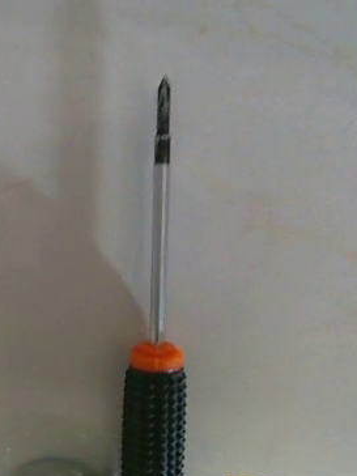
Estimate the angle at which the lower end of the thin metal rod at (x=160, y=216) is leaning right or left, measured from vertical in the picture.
2 deg left.
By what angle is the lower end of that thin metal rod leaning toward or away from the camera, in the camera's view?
8 deg away from the camera.
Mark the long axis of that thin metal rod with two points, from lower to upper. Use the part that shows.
(x=156, y=343) and (x=164, y=77)
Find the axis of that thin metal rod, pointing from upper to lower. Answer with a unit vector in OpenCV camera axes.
(-0.02, 0.98, 0.18)
